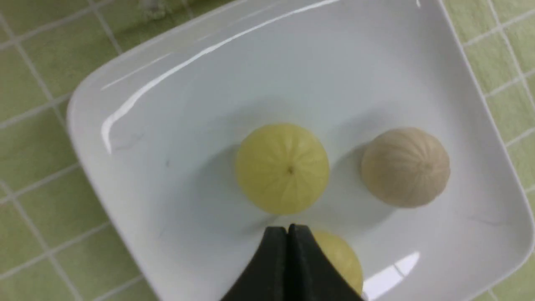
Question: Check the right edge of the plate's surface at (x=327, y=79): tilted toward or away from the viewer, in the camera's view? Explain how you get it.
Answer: Normal (right, down, forward): (0.18, 0.04, -0.98)
Result: Away.

